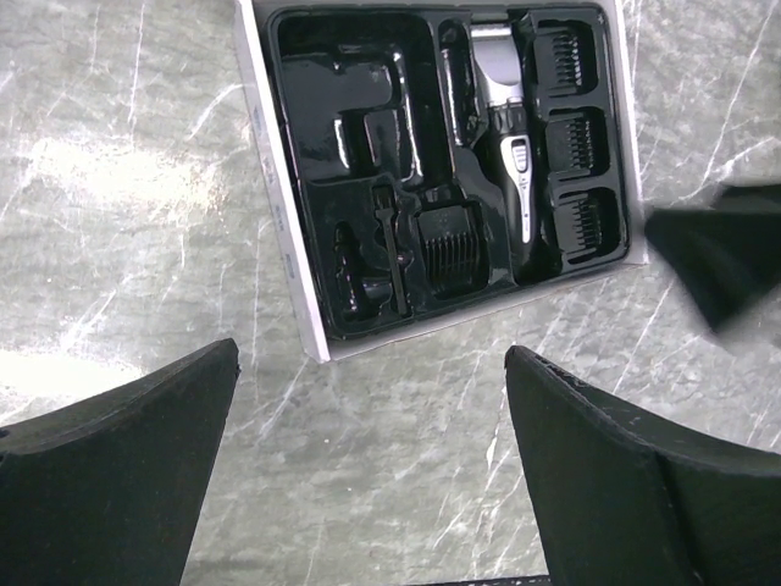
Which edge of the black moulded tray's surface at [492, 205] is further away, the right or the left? Right.
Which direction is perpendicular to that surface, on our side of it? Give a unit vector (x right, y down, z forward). (0.41, 0.08, -0.91)
